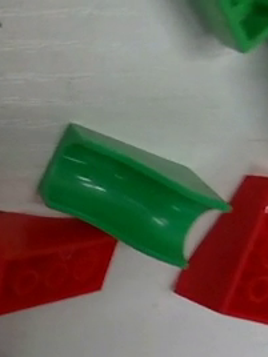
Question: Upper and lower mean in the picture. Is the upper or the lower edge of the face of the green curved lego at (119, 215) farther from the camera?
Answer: Lower

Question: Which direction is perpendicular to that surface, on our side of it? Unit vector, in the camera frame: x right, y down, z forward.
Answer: (0.15, 0.15, -0.98)

